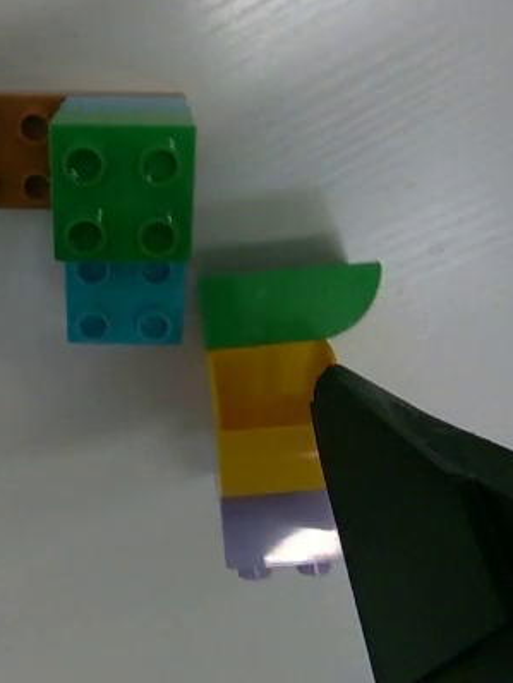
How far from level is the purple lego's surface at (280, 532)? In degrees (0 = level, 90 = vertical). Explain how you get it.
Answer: Normal (right, down, forward): [0.10, 0.47, -0.88]
Up: [0.15, 0.47, -0.87]
Result: 3 degrees
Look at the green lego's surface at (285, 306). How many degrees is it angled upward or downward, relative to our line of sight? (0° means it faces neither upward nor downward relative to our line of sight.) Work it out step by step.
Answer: Normal (right, down, forward): [-0.01, 0.12, -0.99]
Result: 4 degrees downward
